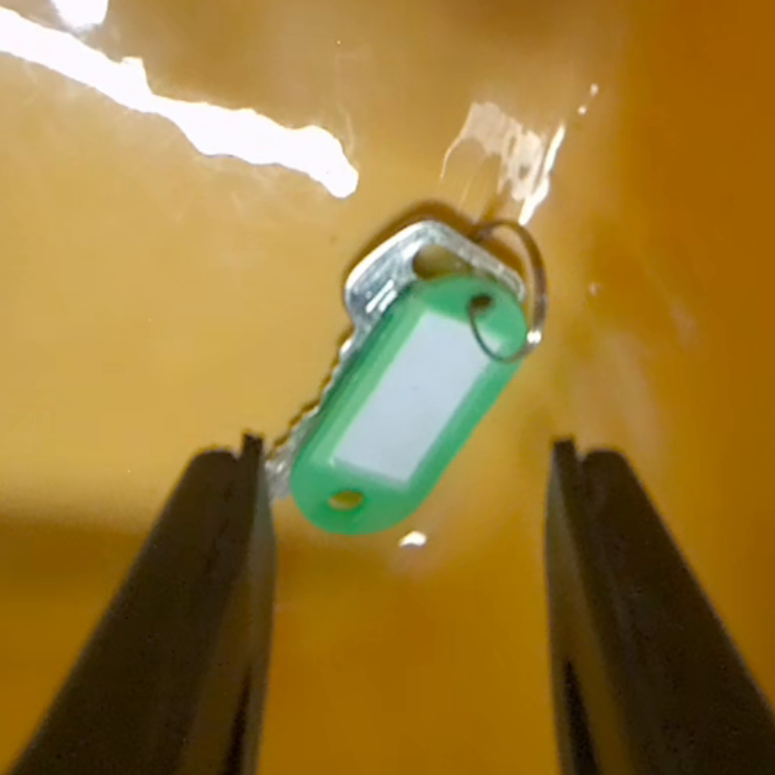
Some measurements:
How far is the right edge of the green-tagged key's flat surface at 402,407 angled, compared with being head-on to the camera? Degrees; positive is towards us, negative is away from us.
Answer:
-5
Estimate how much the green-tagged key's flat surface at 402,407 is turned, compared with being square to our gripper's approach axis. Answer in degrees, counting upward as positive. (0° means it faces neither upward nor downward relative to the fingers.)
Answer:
3
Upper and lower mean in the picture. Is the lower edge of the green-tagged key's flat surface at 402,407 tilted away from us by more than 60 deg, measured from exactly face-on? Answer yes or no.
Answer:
No.
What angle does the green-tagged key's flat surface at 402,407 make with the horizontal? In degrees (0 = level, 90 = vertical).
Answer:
3 deg.
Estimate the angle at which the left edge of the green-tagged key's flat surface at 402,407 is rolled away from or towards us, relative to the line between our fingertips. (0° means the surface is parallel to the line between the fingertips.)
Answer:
Towards us by 5 deg.
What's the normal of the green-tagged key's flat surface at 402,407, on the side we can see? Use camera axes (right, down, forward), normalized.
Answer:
[0.05, 0.71, -0.70]
